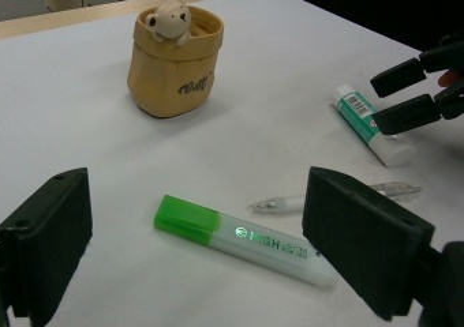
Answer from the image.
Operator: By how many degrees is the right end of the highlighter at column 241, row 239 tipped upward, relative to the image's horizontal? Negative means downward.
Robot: -19
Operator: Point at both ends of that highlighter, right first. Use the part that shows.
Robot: column 339, row 273 and column 157, row 209
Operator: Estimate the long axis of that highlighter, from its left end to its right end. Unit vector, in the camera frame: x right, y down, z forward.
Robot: [0.95, 0.30, 0.02]
